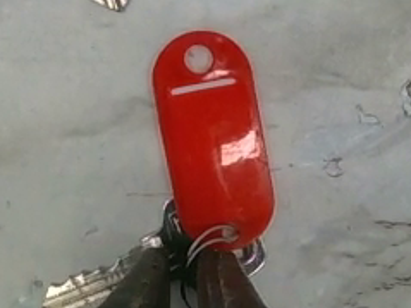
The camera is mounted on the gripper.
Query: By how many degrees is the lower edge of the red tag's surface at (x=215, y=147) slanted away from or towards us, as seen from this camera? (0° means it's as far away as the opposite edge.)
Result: 4 degrees away
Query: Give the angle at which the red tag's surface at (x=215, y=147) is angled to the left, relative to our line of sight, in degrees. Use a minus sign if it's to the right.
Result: -3
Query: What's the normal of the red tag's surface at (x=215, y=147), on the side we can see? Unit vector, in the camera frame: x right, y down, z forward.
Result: [0.03, 0.08, -1.00]
